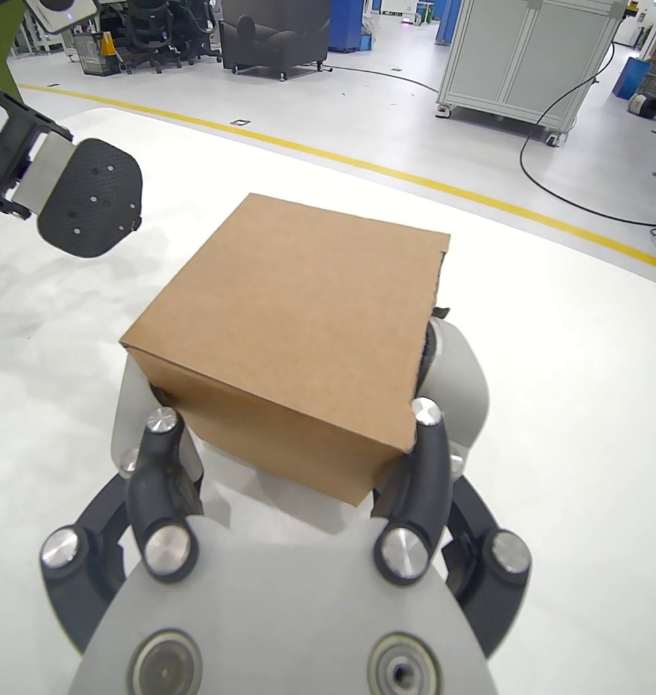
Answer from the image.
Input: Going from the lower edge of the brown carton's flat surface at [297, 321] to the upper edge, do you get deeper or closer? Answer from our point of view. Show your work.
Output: Normal (right, down, forward): (0.08, -0.53, -0.84)
Result: deeper
